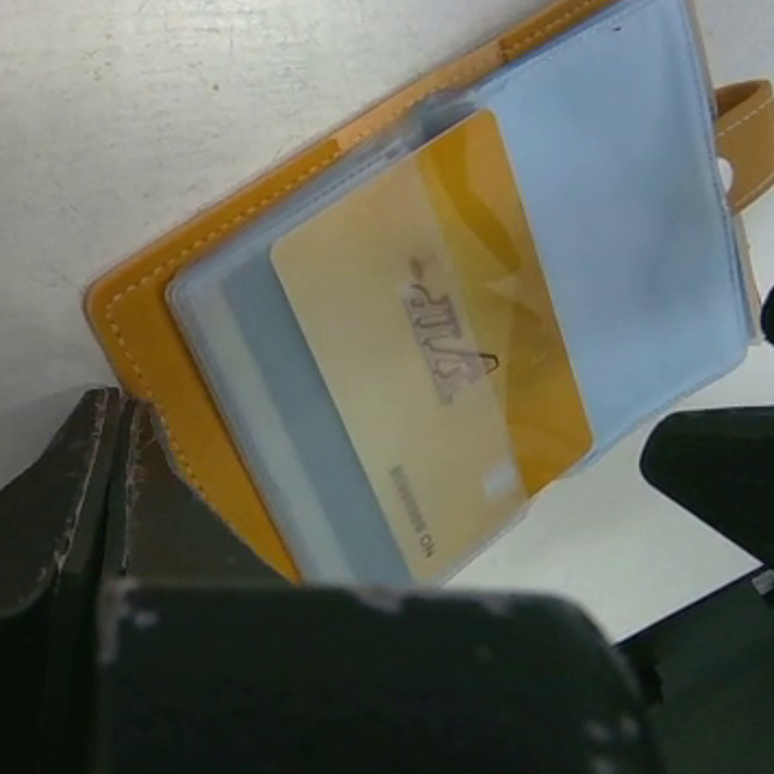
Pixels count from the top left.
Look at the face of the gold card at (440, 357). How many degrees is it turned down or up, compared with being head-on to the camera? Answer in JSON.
{"direction": "down", "degrees": 14}
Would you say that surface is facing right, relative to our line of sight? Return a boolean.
True
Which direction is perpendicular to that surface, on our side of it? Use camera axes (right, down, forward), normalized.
x=0.62, y=0.21, z=-0.76
